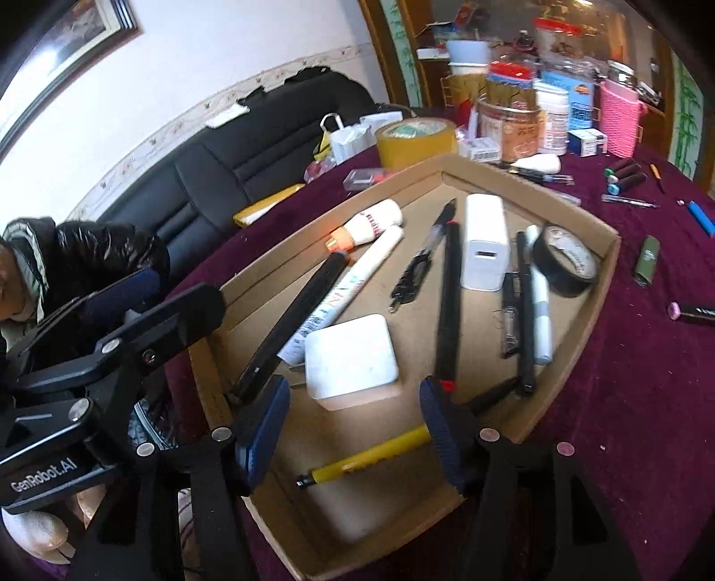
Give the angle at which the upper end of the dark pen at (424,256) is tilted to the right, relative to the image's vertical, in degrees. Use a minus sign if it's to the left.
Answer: 28
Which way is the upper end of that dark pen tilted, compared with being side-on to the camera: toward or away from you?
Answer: away
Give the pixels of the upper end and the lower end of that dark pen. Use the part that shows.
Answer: (454,198) and (392,313)
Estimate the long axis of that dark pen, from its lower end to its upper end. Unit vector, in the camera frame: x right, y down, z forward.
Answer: [0.49, -0.73, 0.48]
